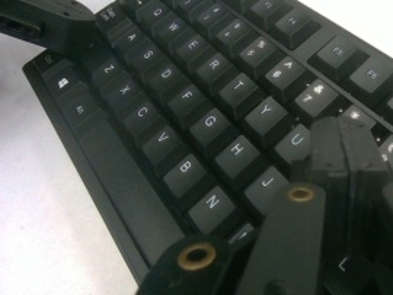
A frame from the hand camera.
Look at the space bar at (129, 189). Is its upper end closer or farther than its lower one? farther
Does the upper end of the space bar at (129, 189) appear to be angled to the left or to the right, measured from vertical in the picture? left
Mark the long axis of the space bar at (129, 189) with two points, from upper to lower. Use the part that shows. (89, 123) and (167, 253)
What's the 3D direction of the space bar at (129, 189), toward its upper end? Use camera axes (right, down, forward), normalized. [-0.49, -0.63, 0.60]
